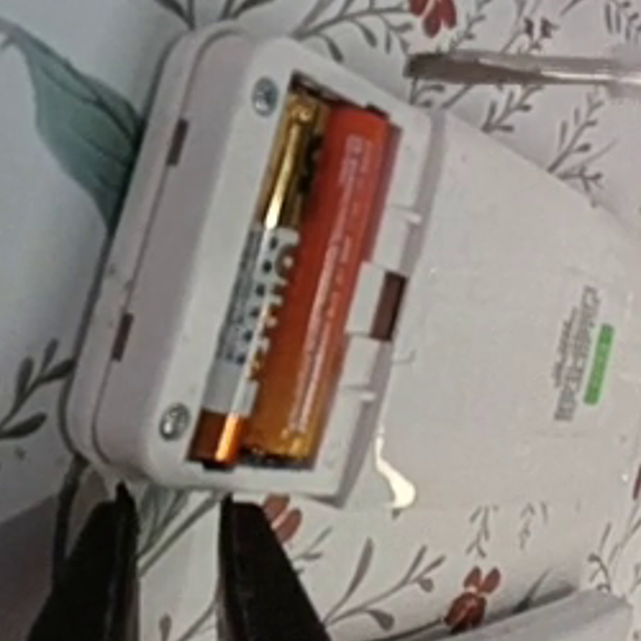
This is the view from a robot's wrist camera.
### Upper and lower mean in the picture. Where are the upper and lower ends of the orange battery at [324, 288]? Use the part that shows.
[367, 110] and [275, 464]

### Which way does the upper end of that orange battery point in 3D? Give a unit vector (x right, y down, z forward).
[0.25, -0.97, -0.01]

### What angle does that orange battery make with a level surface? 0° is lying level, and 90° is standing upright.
0 deg

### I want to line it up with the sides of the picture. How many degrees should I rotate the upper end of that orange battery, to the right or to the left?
turn it to the left by 15 deg

